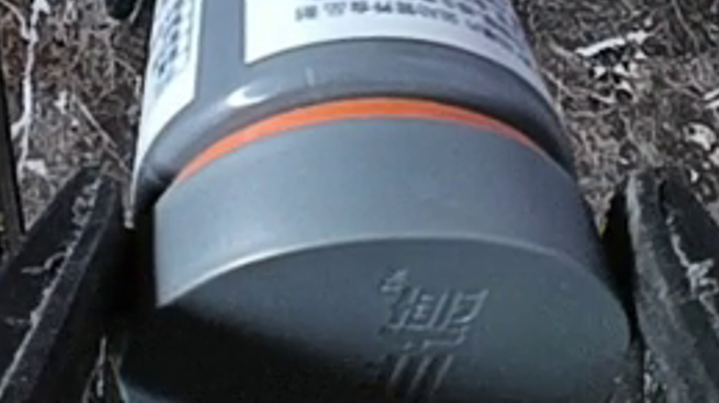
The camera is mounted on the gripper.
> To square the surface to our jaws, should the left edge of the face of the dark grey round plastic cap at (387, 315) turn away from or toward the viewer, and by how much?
Turn it away from the viewer by 5°
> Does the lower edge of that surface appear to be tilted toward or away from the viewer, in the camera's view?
Away
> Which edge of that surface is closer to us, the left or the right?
Left
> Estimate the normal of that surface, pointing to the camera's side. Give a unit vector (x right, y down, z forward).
[0.07, 0.70, -0.71]
